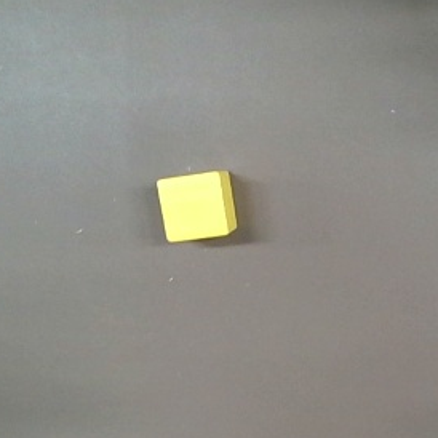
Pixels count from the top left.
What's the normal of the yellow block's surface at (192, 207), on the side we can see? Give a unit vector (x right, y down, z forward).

x=-0.15, y=0.04, z=-0.99

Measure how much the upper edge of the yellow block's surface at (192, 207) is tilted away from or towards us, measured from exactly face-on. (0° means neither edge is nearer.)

1 degree towards.

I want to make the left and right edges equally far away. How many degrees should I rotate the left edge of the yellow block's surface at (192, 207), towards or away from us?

Turn it 11 degrees towards us.

